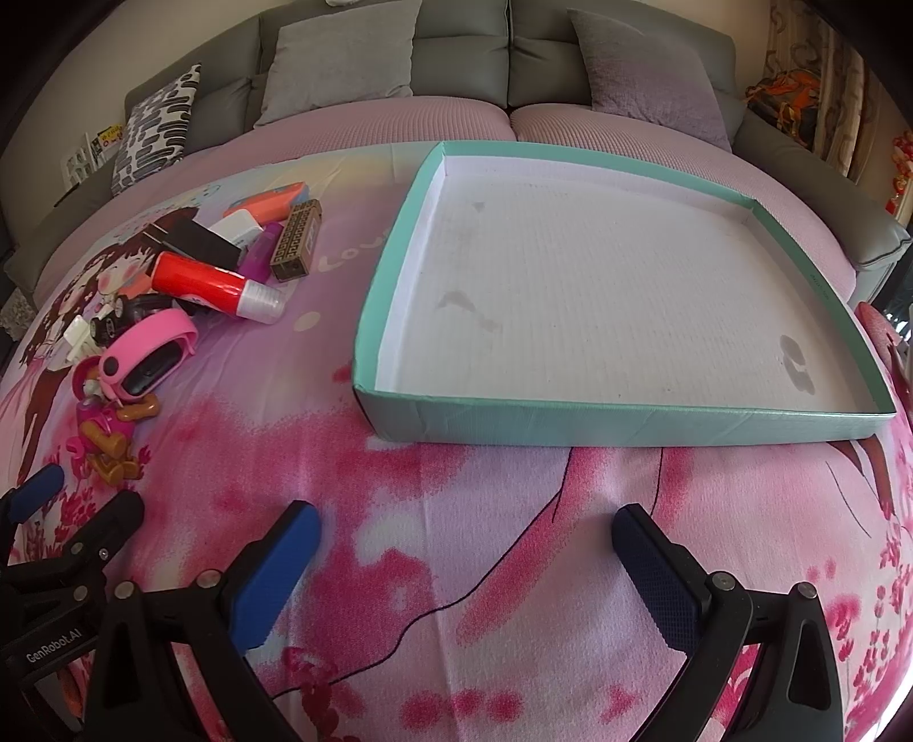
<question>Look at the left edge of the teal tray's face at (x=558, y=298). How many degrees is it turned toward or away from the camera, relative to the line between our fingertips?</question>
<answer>2 deg away.</answer>
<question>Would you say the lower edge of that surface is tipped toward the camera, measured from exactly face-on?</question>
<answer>Yep.</answer>
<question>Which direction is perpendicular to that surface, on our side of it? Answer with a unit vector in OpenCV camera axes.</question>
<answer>(-0.05, -0.59, -0.81)</answer>
